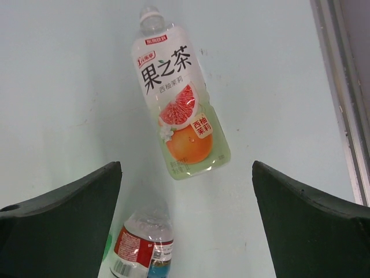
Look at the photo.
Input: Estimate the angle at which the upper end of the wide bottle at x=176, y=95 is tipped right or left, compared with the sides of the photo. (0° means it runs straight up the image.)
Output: 17° left
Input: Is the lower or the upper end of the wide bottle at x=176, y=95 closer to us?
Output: the lower end
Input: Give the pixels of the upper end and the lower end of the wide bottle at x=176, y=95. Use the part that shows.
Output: x=149, y=6 and x=200, y=173
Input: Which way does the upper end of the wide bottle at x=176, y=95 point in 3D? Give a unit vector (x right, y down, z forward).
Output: x=-0.29, y=-0.95, z=0.09
